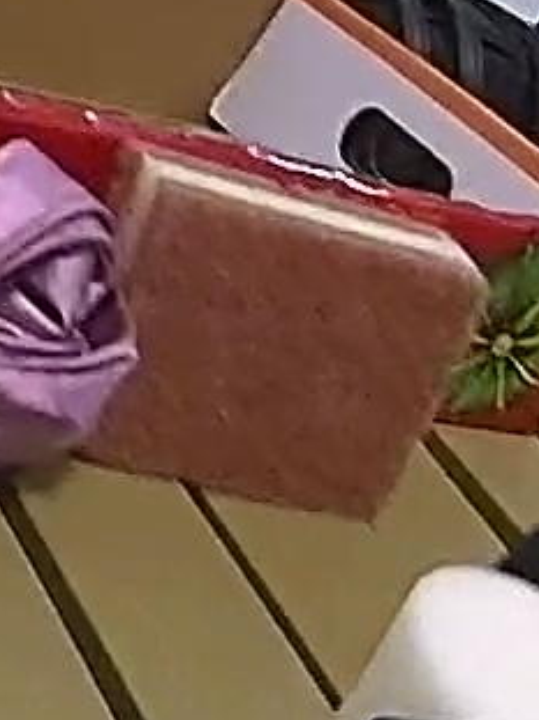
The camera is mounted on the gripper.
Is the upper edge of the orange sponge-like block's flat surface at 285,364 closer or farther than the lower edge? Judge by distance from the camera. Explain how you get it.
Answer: Normal (right, down, forward): (0.38, 0.45, -0.81)
Result: closer
